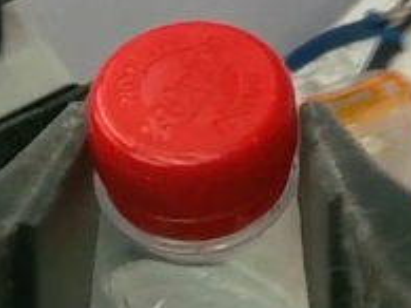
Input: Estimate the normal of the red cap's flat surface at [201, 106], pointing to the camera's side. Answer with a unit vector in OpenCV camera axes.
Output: (-0.07, -0.59, -0.80)
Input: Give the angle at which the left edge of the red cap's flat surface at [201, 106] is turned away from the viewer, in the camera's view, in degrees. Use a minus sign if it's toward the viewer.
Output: 6
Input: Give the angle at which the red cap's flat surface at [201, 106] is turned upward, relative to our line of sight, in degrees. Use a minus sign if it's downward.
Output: 40
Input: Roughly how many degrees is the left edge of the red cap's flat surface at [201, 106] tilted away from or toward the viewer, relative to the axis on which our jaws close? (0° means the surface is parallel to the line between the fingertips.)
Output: away from the viewer by 1°
